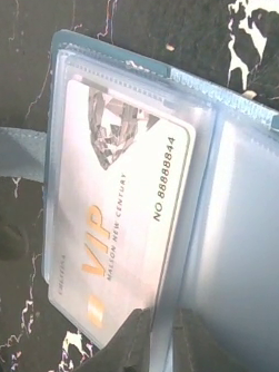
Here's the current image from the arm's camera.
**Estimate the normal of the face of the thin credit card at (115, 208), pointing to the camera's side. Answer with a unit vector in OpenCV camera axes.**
[-0.75, 0.14, -0.64]

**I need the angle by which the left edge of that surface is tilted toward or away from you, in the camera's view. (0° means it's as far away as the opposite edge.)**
away from me by 53 degrees

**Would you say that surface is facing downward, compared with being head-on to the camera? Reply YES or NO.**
YES

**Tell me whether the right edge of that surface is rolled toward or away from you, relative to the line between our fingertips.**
toward me

